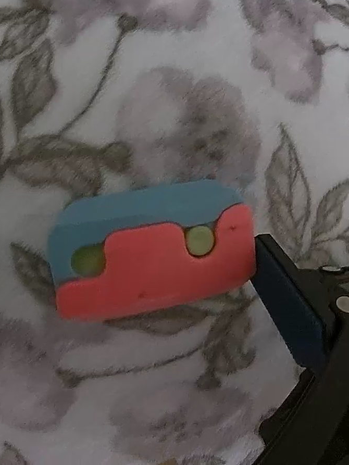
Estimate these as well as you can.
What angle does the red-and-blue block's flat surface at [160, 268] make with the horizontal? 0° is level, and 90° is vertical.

1 degree

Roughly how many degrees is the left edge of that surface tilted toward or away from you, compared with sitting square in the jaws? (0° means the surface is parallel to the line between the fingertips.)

toward by 6 degrees

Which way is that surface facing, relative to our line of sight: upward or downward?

down

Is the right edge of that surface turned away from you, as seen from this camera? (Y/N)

Y

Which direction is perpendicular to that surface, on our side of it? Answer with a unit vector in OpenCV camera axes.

(0.31, 0.16, -0.94)

